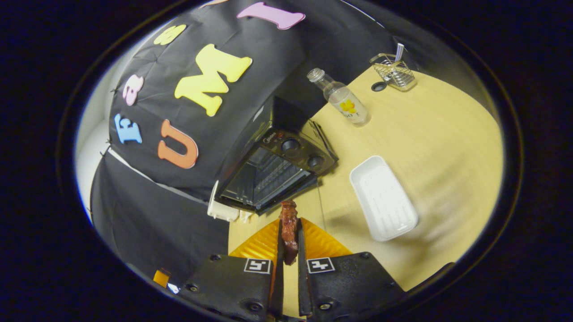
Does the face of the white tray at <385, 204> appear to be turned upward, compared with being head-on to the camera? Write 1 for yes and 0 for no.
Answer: 1
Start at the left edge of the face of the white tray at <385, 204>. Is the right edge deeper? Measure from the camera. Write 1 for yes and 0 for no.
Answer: 0
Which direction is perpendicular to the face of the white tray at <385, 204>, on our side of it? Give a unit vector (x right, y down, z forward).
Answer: (-0.80, -0.39, -0.46)
